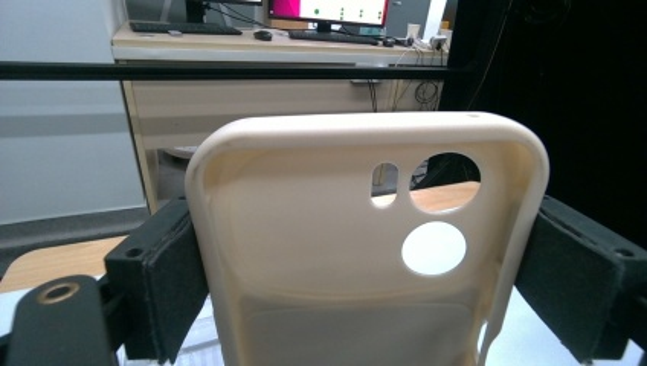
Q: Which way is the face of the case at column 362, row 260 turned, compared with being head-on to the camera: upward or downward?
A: Down.
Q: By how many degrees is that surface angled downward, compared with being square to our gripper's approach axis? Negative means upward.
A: 5
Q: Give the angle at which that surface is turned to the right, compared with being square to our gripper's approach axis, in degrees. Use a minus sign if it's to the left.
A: 3
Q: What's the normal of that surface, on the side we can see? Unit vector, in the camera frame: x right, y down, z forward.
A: [0.04, 0.38, -0.92]
